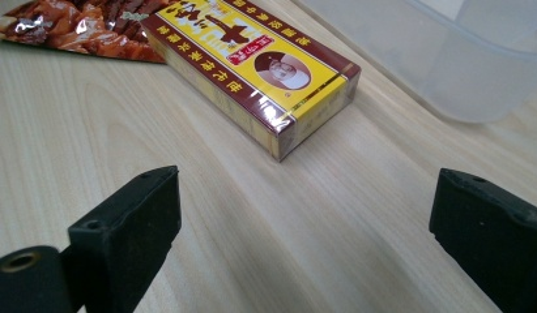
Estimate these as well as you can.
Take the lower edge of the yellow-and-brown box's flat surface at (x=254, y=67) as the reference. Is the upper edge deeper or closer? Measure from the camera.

deeper

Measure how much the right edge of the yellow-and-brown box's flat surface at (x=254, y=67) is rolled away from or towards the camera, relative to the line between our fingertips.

towards by 4 degrees

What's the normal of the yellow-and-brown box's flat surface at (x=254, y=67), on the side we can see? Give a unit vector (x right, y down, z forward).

(-0.09, -0.49, -0.87)

